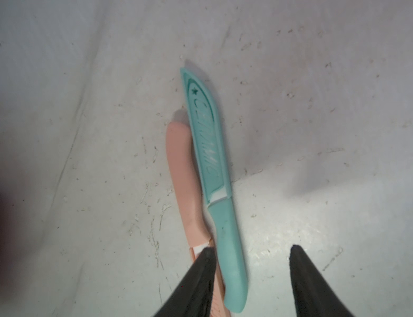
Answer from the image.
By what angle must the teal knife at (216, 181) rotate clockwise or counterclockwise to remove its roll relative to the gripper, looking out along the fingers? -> turn it clockwise by 11 deg
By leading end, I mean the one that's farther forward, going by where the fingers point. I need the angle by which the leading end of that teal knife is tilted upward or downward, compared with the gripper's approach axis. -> upward by 73 deg
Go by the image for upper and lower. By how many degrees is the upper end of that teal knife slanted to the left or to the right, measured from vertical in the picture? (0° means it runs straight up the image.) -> to the left by 11 deg
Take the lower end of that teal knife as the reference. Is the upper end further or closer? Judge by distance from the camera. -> closer
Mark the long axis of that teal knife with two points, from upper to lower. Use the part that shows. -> (193, 66) and (242, 311)
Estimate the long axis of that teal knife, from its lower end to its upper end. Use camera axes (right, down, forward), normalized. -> [-0.21, -0.97, -0.13]
